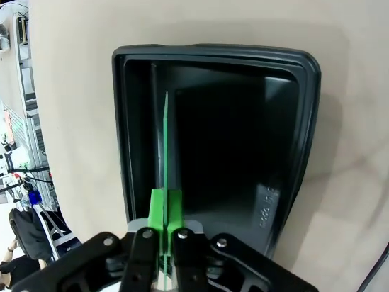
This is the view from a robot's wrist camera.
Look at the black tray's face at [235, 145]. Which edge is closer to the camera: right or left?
Right

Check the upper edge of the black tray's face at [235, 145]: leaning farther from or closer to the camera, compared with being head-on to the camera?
Closer

